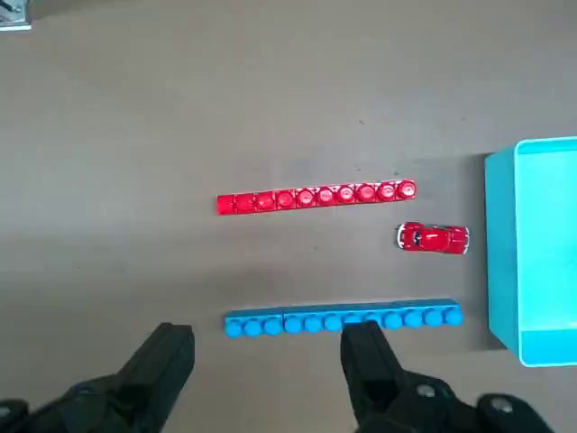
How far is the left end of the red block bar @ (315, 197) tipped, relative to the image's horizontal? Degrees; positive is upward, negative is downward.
-5
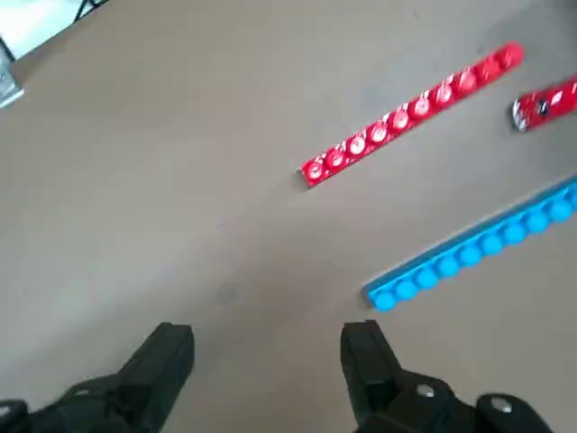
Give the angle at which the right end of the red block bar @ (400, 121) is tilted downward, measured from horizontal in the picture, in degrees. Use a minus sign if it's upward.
-31
